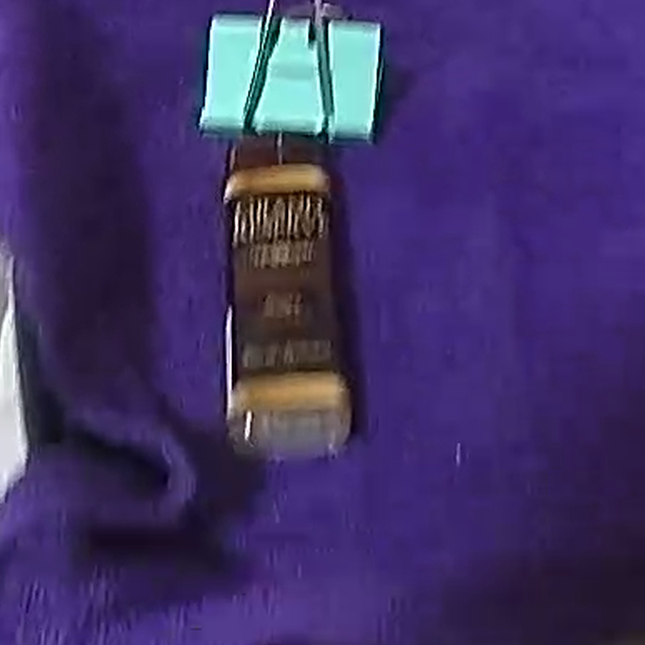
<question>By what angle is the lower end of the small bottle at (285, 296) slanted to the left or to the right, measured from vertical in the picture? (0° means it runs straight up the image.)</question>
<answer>2 deg right</answer>
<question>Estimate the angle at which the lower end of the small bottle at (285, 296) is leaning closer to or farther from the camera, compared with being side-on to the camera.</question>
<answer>40 deg closer</answer>
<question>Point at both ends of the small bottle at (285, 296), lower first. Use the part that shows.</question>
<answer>(293, 457) and (279, 136)</answer>
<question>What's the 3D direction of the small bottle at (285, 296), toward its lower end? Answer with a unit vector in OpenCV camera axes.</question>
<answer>x=0.06, y=0.79, z=-0.61</answer>
